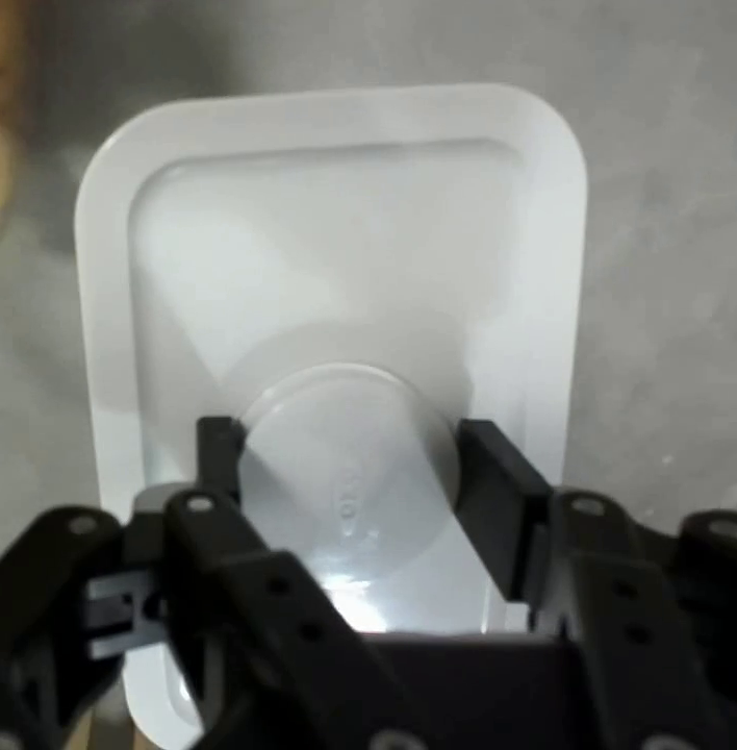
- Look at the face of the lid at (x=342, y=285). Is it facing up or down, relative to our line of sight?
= Down
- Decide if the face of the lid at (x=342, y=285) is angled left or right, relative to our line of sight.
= Right
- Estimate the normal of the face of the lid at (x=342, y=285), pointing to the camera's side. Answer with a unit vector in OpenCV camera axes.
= [0.24, 0.32, -0.92]
